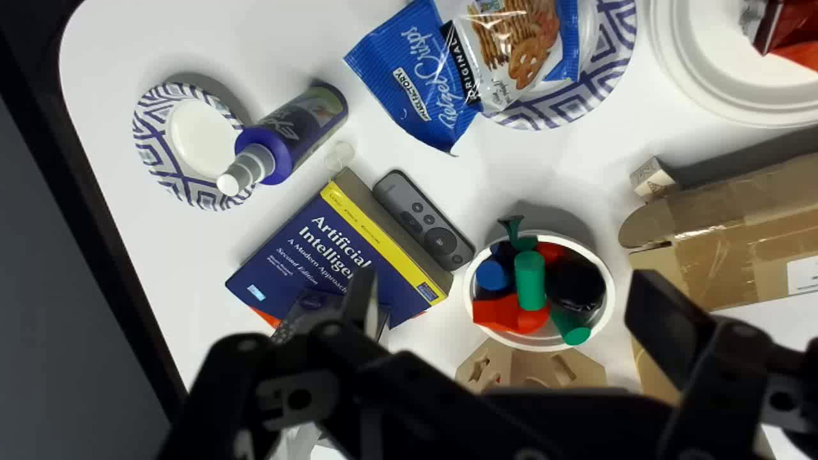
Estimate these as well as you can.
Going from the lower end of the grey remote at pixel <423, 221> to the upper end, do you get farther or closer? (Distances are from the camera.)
Closer

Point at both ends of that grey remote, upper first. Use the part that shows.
<382, 178> and <465, 265>

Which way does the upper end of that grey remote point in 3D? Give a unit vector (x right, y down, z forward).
[-0.67, -0.69, -0.26]

